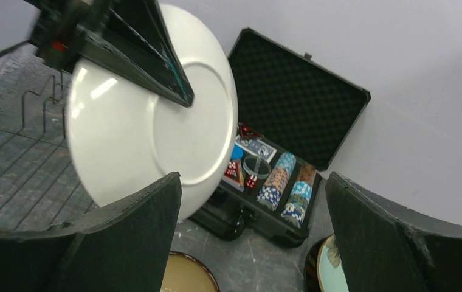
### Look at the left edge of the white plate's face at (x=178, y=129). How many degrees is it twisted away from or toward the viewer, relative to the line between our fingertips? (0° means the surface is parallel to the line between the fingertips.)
60 degrees toward

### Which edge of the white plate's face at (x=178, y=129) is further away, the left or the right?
right

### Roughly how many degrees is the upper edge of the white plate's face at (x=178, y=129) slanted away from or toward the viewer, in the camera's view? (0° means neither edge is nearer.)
7 degrees toward

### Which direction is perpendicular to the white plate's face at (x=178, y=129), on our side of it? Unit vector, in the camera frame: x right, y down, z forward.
[0.82, 0.12, -0.56]

